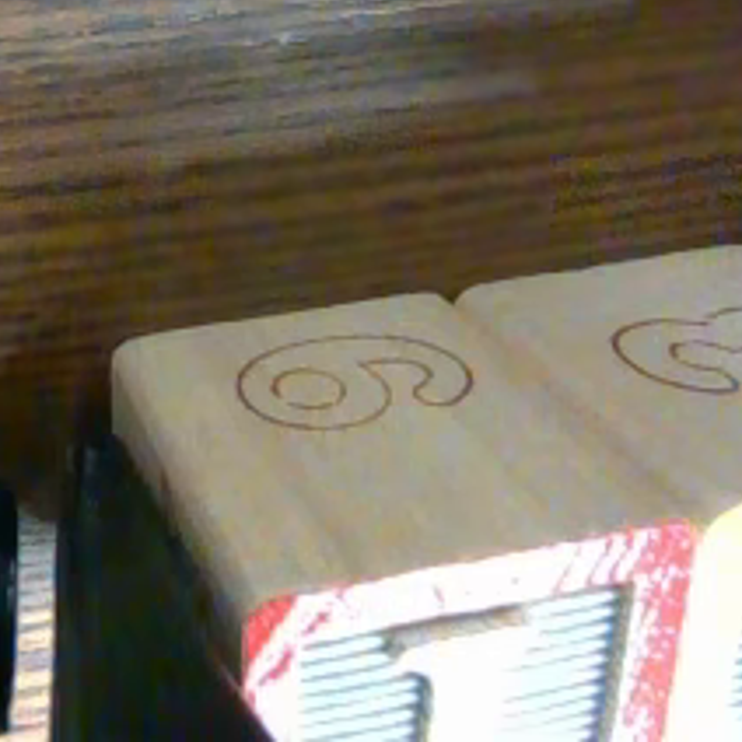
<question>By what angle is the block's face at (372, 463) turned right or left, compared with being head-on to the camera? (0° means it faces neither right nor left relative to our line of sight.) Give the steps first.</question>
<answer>Normal (right, down, forward): x=0.06, y=-0.80, z=-0.59
Result: 6 degrees right</answer>
